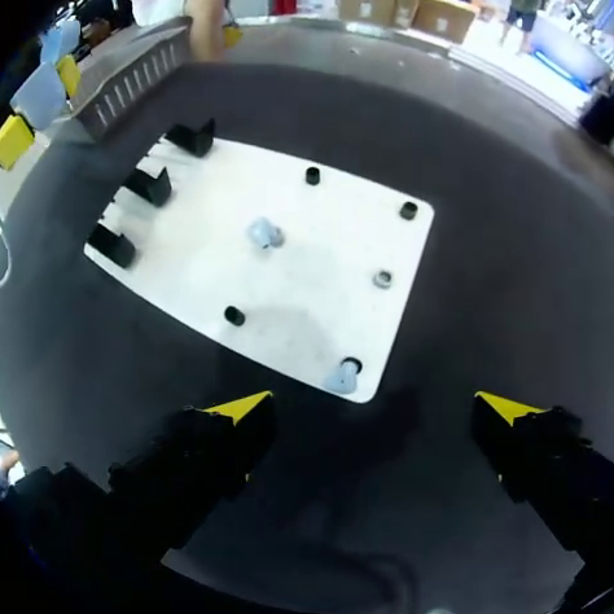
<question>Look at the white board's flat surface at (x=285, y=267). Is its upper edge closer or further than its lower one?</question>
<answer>Further</answer>
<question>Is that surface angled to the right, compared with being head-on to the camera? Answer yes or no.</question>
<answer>No</answer>
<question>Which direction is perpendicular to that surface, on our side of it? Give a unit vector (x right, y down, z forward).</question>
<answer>x=-0.08, y=-0.25, z=-0.97</answer>
